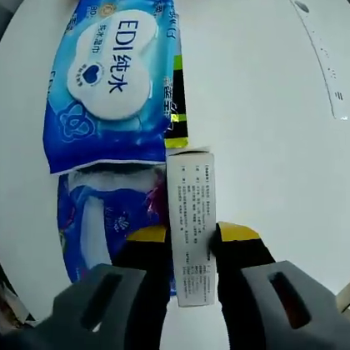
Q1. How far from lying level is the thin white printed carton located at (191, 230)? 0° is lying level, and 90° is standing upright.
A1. 0°.

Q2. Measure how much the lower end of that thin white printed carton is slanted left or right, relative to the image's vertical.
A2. Right by 3°.

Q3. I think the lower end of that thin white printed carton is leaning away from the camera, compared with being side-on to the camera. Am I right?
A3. Yes.

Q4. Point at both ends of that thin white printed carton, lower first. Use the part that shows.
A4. (196, 306) and (188, 151)

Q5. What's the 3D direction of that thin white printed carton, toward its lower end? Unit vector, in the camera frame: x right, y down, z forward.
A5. (0.04, 0.99, 0.10)

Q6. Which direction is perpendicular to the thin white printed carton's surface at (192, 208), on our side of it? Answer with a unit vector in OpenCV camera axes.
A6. (-0.03, 0.08, -1.00)

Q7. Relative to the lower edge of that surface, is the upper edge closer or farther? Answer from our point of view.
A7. Closer.

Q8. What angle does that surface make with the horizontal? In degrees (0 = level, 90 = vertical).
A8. 7°.

